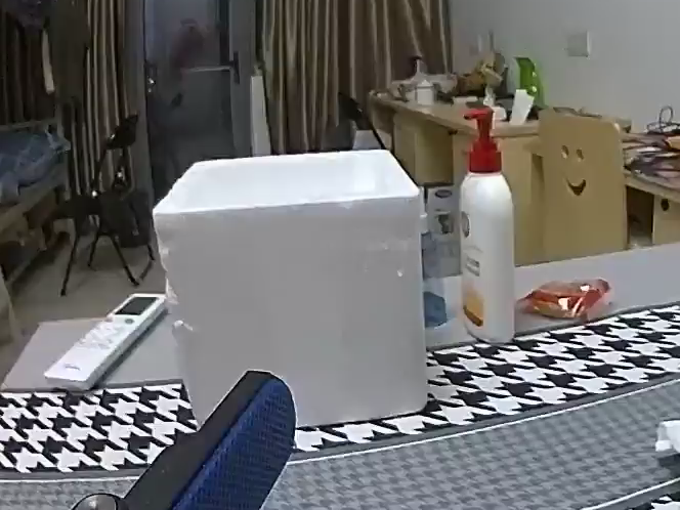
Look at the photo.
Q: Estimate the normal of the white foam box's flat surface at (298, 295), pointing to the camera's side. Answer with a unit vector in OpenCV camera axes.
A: [0.06, 0.31, -0.95]
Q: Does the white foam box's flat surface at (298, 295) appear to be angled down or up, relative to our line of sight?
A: down
